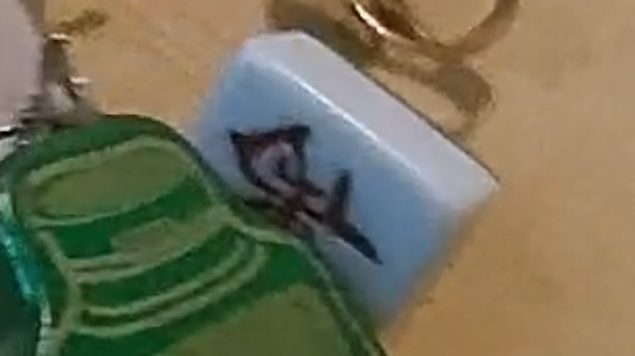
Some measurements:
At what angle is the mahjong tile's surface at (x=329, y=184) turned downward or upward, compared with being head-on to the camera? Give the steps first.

Normal (right, down, forward): x=-0.19, y=0.02, z=-0.98
Result: 1 degree down

